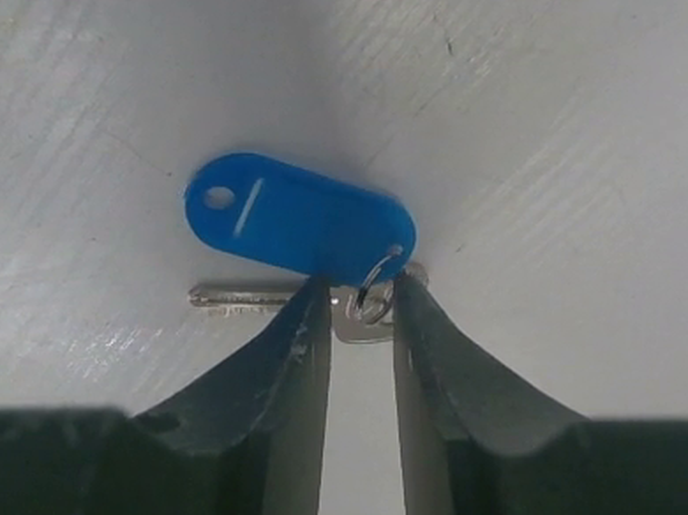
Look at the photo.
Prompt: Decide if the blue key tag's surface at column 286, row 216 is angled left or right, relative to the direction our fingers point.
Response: Right

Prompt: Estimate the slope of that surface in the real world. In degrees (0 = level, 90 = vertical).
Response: 7°

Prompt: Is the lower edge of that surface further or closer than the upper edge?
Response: Further

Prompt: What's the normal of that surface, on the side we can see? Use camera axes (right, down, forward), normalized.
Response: x=0.19, y=0.51, z=-0.84

